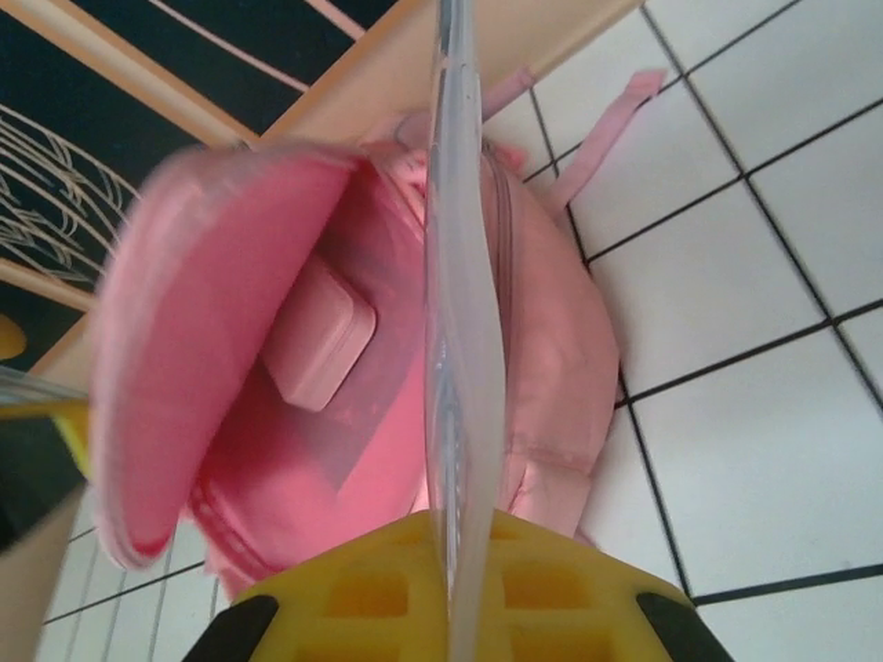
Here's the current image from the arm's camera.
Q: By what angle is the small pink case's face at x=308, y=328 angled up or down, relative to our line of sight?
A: up by 11 degrees
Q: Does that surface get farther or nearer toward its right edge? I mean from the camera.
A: nearer
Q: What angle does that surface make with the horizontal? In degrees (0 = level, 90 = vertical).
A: 22 degrees
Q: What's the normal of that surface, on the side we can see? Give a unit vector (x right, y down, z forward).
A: (-0.45, -0.14, -0.88)
